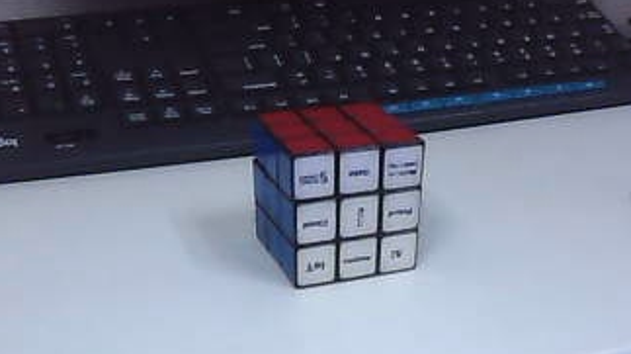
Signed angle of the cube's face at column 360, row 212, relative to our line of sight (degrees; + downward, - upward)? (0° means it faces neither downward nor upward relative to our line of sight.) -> 23
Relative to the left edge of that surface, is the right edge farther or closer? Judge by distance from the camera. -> Farther.
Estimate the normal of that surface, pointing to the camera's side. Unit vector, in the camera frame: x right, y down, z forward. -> (0.33, 0.33, -0.88)
